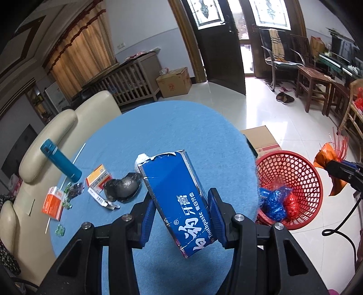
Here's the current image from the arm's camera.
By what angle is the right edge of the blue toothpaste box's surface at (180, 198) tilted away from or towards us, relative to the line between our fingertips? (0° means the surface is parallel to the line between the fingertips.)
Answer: 16° away from us
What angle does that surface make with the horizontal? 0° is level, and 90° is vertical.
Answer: 43°
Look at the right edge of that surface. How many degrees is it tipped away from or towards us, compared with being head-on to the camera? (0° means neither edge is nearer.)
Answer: 16° away from us
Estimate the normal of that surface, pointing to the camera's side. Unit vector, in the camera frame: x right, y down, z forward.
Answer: x=0.29, y=-0.30, z=-0.91
